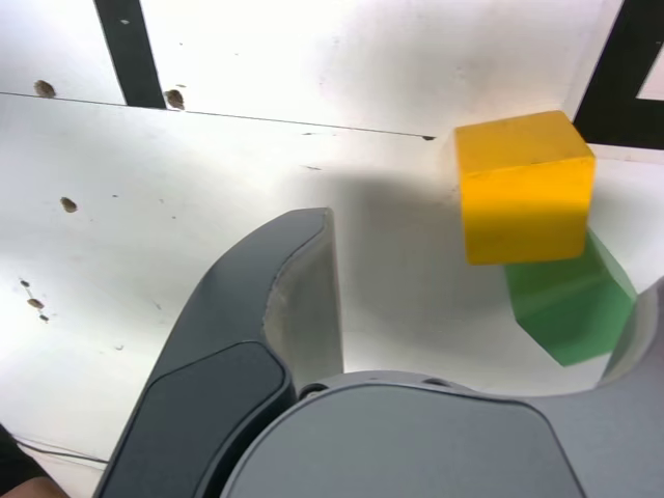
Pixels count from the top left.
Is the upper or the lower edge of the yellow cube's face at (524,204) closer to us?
upper
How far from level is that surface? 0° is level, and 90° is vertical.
2°
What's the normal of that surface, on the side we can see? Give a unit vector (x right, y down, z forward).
[-0.19, 0.60, -0.78]
